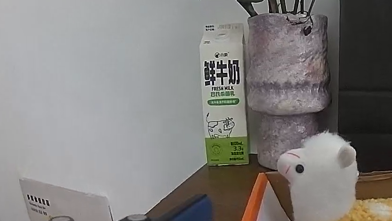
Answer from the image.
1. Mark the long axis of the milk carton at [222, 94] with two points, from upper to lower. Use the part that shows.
[220, 24] and [227, 165]
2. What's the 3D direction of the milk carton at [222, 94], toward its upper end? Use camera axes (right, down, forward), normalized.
[-0.06, -0.99, -0.15]
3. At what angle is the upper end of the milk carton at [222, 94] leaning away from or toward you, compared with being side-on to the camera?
6° toward
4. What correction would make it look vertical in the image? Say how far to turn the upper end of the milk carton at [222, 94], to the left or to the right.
turn it 3° right
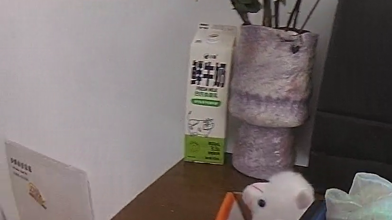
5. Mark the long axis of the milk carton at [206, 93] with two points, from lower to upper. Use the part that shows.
[205, 163] and [213, 24]
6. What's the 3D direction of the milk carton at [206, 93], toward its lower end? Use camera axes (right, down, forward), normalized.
[-0.03, 0.97, 0.23]
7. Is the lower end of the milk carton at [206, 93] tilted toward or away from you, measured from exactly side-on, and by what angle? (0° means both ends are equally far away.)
11° away
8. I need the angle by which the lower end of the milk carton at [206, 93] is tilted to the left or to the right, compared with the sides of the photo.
3° left
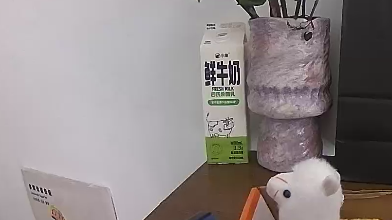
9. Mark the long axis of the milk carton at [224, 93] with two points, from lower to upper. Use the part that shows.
[229, 163] and [221, 23]
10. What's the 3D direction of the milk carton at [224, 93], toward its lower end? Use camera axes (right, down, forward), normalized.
[0.08, 0.97, 0.21]
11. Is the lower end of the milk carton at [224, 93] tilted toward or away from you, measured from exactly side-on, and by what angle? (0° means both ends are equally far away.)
10° away
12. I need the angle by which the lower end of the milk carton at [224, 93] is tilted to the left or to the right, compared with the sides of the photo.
3° right
